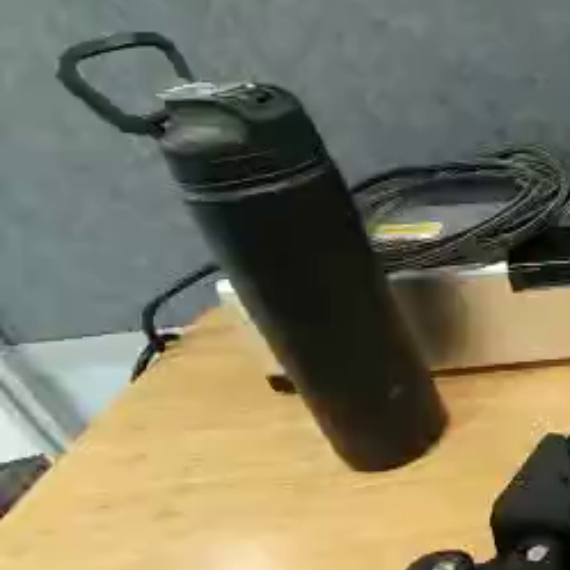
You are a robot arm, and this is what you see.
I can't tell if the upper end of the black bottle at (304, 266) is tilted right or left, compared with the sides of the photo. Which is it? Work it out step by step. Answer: Ends: upper (185, 24); lower (407, 460)
Result: left
